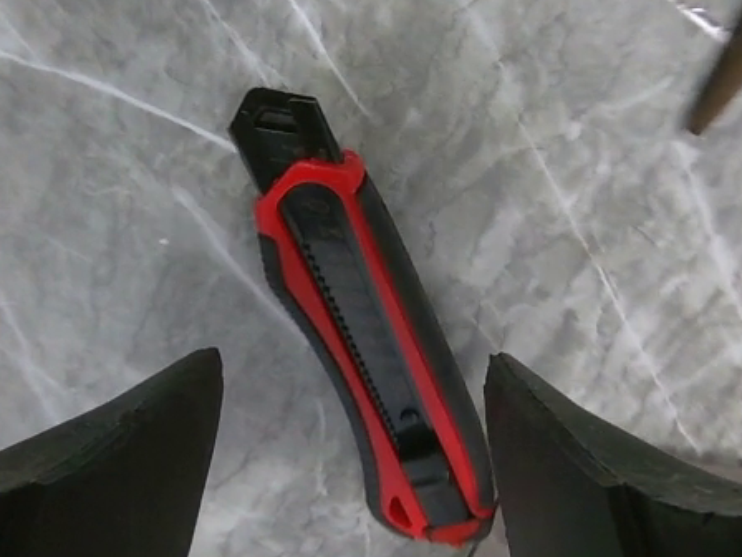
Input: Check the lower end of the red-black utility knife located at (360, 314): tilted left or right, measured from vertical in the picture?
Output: right
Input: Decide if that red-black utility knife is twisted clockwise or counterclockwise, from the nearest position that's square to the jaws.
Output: counterclockwise
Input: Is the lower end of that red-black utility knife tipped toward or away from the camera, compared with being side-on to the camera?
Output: away
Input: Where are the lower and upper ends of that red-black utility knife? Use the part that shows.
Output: (466, 546) and (257, 87)
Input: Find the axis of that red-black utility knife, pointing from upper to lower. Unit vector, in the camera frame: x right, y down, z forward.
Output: (0.34, 0.79, 0.50)
